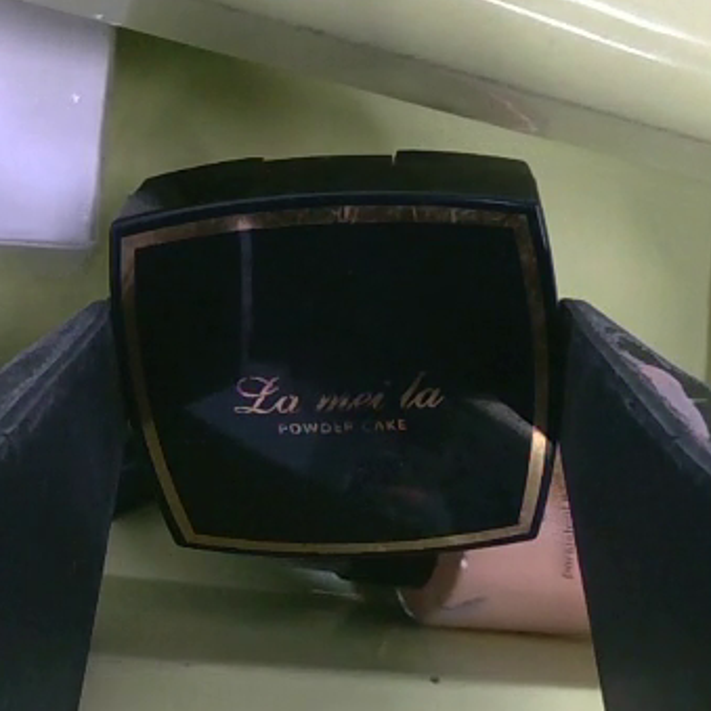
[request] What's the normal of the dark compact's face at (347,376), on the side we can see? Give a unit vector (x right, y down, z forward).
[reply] (0.03, 0.38, -0.92)
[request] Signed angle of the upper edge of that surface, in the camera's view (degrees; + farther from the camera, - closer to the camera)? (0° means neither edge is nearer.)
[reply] -24
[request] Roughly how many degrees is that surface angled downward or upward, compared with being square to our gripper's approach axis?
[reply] Upward by 37°
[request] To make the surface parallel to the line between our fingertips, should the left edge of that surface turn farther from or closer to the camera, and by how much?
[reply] Turn it farther from the camera by 2°
